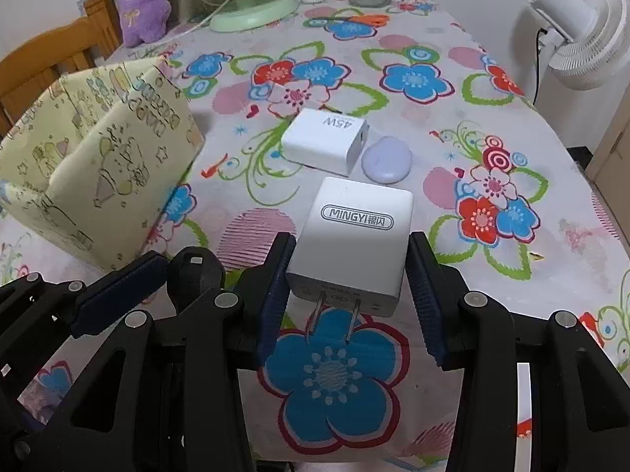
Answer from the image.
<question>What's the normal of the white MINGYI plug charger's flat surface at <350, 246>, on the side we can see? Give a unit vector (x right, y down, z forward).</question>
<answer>(-0.09, -0.50, -0.86)</answer>
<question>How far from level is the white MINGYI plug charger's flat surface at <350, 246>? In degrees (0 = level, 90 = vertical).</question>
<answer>3°.</answer>
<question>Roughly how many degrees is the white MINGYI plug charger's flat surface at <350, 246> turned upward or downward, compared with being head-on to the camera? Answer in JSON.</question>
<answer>{"direction": "up", "degrees": 28}</answer>
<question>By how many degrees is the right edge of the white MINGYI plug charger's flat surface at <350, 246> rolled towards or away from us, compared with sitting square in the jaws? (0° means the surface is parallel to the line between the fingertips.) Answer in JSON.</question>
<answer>{"direction": "none", "degrees": 0}</answer>
